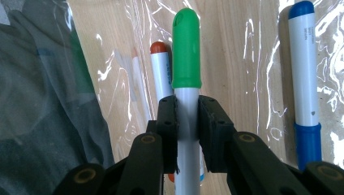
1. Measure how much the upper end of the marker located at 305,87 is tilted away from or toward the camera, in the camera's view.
13° toward
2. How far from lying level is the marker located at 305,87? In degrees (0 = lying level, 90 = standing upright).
1°
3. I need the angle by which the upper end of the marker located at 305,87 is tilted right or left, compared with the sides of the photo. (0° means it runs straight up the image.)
3° left
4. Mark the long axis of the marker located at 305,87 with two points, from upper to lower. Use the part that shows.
301,1 and 310,171
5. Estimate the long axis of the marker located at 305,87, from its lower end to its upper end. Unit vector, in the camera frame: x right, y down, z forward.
x=-0.18, y=-0.97, z=-0.17
